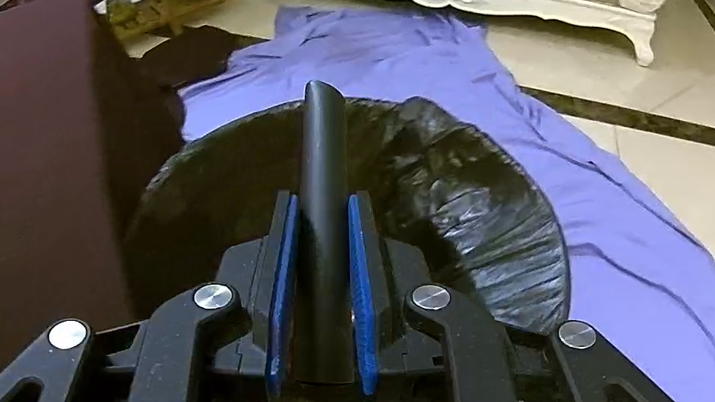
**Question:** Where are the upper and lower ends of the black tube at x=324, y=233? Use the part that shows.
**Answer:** x=325, y=81 and x=323, y=384

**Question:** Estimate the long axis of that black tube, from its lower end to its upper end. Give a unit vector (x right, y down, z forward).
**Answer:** x=-0.03, y=-0.87, z=0.50

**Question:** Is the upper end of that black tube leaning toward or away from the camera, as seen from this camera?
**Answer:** Away

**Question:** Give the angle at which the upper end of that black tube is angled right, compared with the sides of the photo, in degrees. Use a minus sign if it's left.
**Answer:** 0

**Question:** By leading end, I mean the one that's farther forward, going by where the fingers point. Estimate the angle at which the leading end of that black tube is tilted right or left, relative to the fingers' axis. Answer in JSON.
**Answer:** {"direction": "none", "degrees": 0}

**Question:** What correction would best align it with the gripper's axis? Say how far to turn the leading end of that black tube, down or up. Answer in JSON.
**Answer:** {"turn": "down", "degrees": 32}

